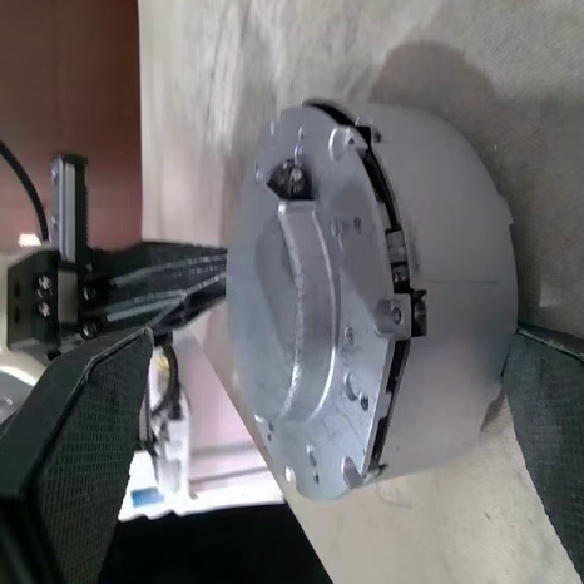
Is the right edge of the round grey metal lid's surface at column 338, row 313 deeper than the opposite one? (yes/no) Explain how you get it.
Normal (right, down, forward): (-0.91, 0.02, -0.42)
Result: no
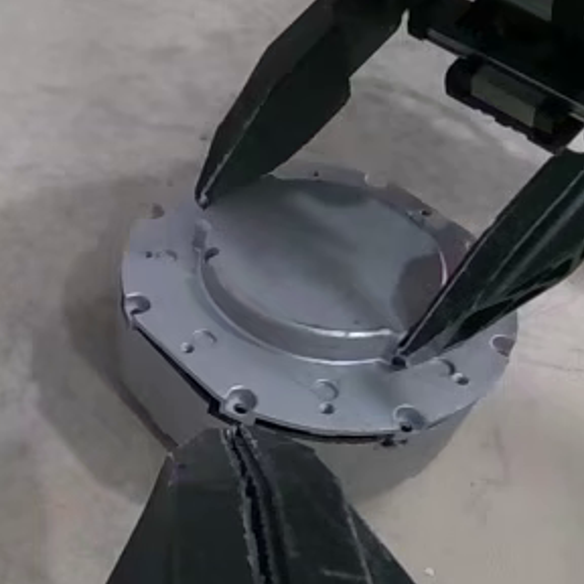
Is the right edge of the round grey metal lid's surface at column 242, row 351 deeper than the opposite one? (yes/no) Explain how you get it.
Normal (right, down, forward): (0.16, -0.62, -0.77)
Result: yes
